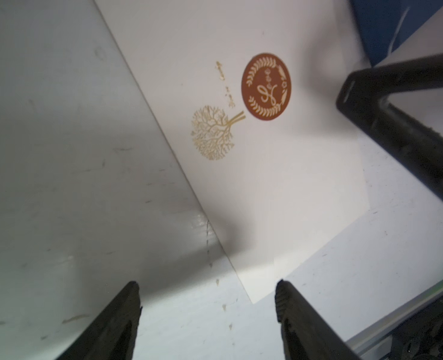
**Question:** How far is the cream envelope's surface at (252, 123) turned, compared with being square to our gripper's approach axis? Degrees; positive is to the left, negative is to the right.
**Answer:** -20

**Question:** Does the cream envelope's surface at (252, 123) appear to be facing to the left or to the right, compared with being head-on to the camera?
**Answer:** right

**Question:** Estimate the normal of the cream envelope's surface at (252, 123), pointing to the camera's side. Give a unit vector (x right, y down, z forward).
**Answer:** x=0.37, y=0.23, z=-0.90

